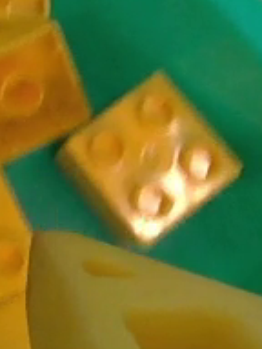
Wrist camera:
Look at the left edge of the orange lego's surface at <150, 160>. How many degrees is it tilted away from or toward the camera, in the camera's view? 14° toward the camera
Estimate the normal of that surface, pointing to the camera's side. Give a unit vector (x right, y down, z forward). (0.21, -0.06, -0.97)
